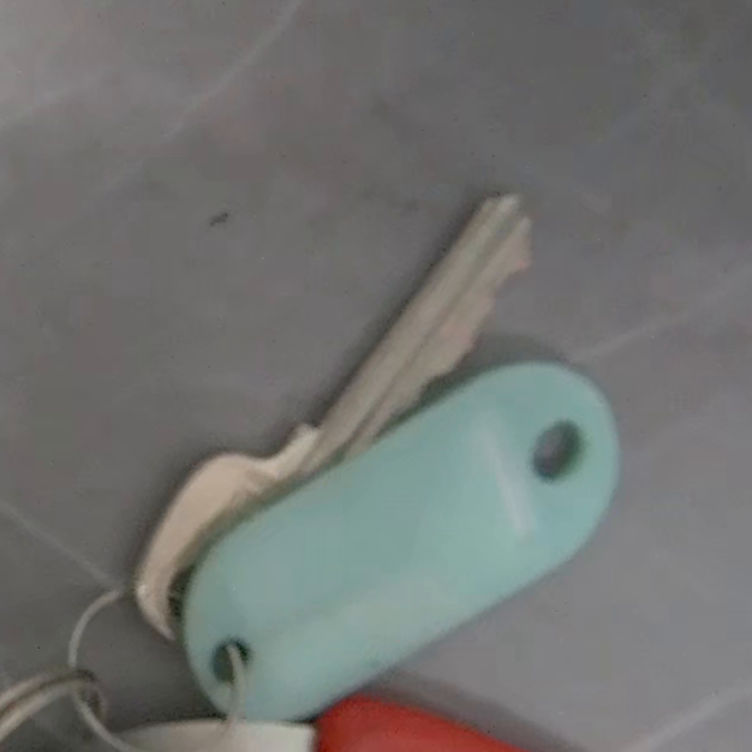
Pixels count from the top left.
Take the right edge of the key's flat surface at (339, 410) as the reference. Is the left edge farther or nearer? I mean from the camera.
nearer
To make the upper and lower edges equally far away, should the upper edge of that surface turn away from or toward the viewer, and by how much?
turn it away from the viewer by 8°
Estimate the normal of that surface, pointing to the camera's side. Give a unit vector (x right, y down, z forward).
(0.48, 0.09, -0.87)
